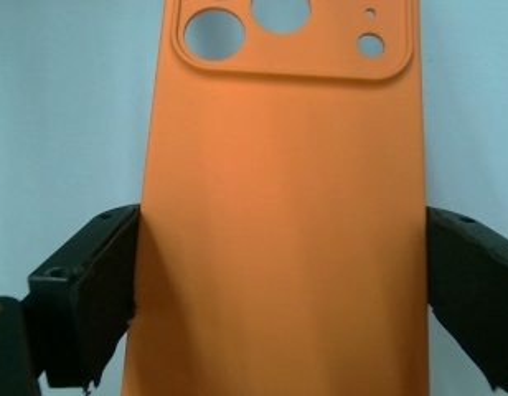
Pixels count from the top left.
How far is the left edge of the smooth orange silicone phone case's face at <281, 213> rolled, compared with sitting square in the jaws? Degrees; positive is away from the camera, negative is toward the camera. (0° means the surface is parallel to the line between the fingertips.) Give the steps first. Normal (right, down, forward): (0.02, -0.16, -0.99)
Line between the fingertips: (1.00, 0.01, 0.03)
Result: 1
